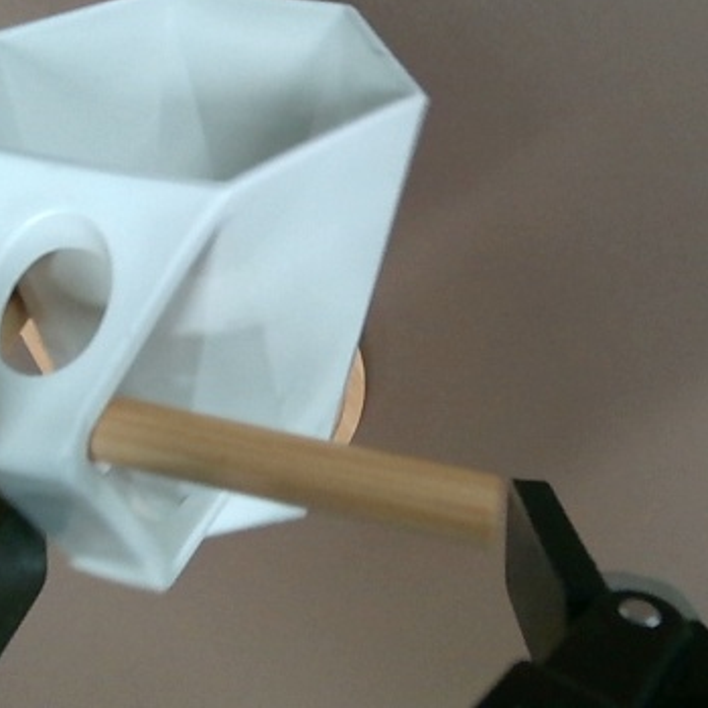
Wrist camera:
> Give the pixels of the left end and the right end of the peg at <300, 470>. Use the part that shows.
<94, 424> and <509, 516>
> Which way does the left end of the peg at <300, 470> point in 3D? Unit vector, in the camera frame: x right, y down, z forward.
[-0.97, -0.18, 0.14]
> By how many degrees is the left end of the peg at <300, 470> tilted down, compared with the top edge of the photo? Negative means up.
-13
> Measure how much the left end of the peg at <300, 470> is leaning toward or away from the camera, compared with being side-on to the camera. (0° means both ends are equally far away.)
Away by 11°
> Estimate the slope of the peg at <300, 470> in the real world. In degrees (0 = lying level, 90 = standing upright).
22°
